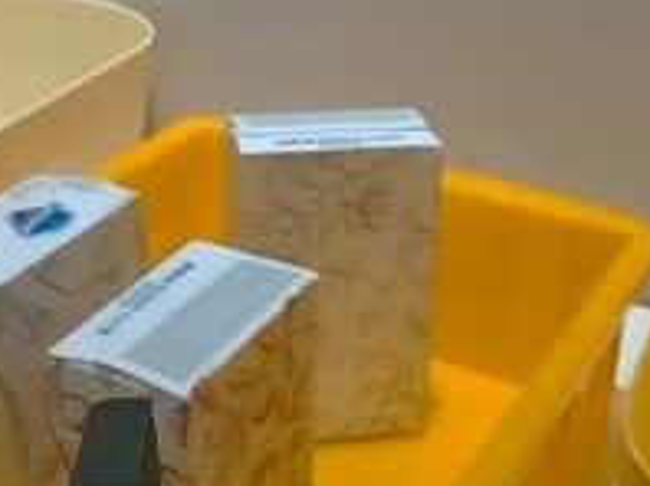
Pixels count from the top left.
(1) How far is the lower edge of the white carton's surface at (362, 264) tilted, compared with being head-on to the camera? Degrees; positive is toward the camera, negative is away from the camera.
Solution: -26
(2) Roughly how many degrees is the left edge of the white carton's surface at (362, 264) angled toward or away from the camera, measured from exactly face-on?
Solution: Toward by 16 degrees.
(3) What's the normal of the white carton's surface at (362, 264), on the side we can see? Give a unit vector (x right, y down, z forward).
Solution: [0.22, 0.41, -0.88]
